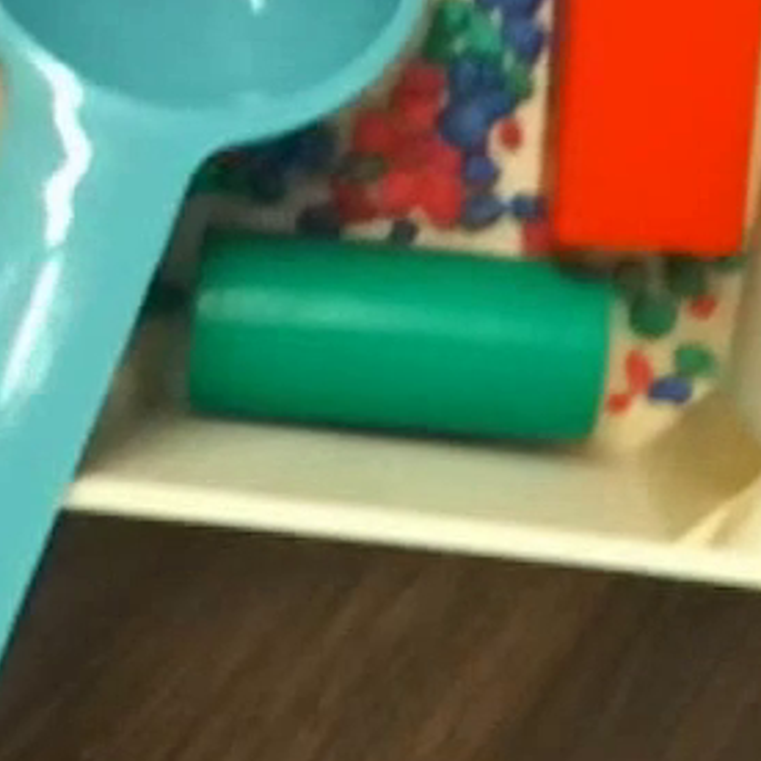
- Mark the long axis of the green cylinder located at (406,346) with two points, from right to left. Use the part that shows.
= (611,367) and (185,324)
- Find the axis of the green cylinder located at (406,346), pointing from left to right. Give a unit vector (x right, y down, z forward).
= (1.00, 0.09, 0.00)
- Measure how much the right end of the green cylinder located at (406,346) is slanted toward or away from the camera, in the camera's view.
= away by 1°
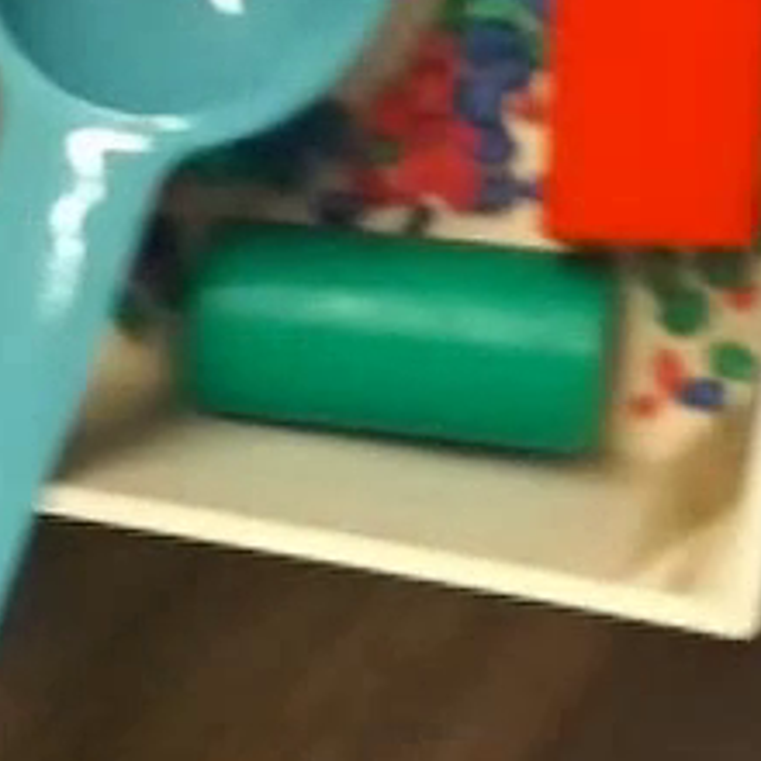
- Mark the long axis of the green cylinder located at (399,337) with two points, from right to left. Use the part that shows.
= (616,359) and (183,316)
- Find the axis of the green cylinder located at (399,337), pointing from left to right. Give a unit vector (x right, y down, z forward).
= (0.98, 0.10, -0.17)
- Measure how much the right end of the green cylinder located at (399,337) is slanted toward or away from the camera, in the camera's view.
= toward by 9°
